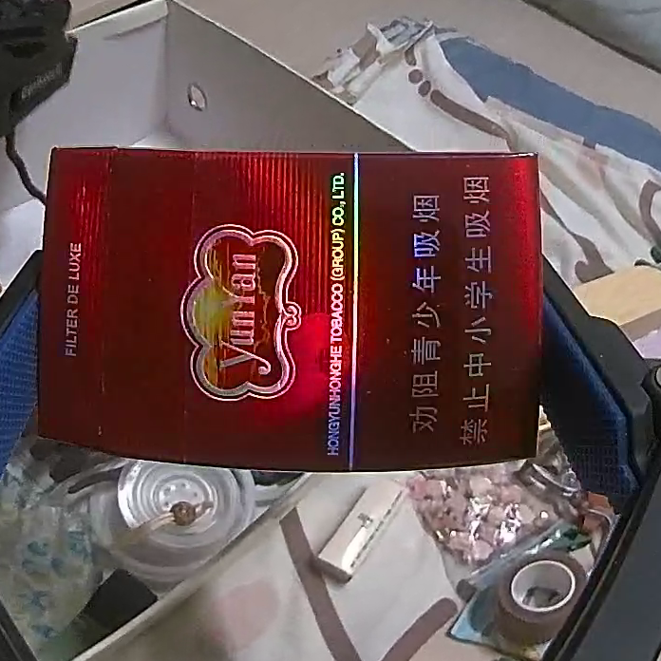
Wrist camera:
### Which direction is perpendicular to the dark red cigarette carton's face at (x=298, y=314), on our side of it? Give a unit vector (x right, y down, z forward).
(0.01, 0.06, -1.00)

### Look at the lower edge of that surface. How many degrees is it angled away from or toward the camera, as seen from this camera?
2° away

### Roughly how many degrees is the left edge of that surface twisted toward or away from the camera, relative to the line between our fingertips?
3° away

